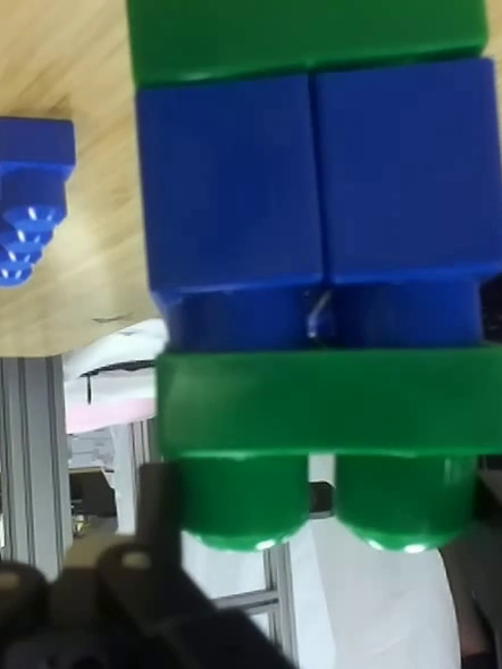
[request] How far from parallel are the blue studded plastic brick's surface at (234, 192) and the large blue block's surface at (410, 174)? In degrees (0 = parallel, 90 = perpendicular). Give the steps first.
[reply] Normal (right, down, forward): (0.00, 0.00, -1.00)
Other normal: (-0.01, -0.02, -1.00)
Result: 1°
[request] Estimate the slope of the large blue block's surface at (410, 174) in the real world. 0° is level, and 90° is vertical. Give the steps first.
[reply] Normal (right, down, forward): (-0.01, -0.02, -1.00)
Up: (0.10, 0.98, -0.16)
Result: 82°
